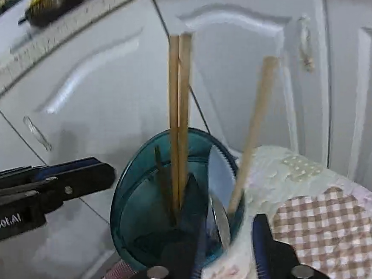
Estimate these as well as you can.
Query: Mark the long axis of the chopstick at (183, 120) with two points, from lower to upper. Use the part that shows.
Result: (183, 208) and (186, 33)
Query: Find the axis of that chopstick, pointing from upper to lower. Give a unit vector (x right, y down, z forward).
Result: [-0.01, 0.94, 0.35]
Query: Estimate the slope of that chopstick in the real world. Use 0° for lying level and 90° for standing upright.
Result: 60 degrees.
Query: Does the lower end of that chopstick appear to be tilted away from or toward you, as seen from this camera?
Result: Away from me.
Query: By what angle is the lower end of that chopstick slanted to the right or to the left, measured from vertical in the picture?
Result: To the left by 1 degree.
